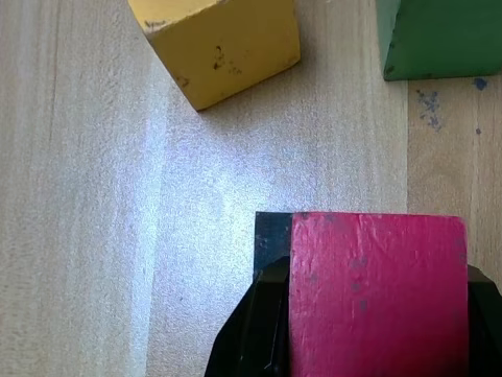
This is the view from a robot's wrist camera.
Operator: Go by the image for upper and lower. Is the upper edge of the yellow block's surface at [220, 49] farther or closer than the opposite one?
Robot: Closer.
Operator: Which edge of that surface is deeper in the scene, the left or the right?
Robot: Right.
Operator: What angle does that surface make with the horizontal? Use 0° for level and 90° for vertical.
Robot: 83 deg.
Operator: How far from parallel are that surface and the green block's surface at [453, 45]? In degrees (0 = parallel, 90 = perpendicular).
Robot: 24 deg.
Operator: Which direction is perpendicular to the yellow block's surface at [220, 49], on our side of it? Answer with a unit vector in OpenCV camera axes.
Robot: x=0.40, y=0.81, z=-0.43
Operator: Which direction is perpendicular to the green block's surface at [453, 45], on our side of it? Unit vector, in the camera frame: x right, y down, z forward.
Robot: x=0.00, y=0.92, z=-0.38
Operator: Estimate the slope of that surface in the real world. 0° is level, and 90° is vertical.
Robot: 84 deg.
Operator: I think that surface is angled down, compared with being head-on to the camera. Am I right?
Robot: Yep.
